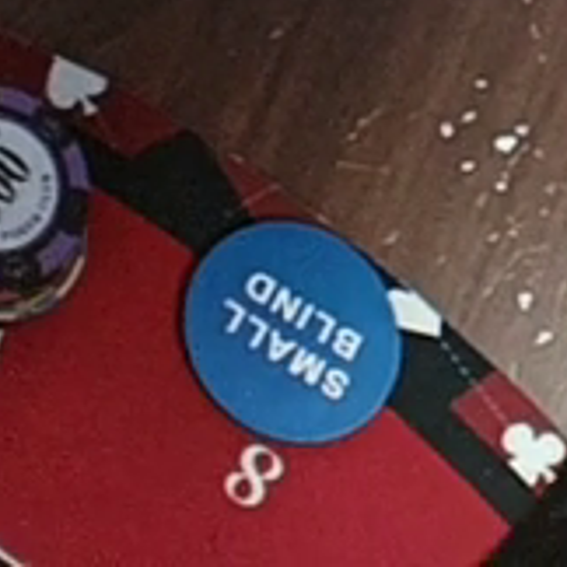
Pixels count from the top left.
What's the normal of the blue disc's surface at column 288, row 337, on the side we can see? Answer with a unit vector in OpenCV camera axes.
(0.15, -0.19, -0.97)
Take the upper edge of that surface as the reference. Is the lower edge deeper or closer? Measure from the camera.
closer
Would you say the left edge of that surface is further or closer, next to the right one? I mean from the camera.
closer
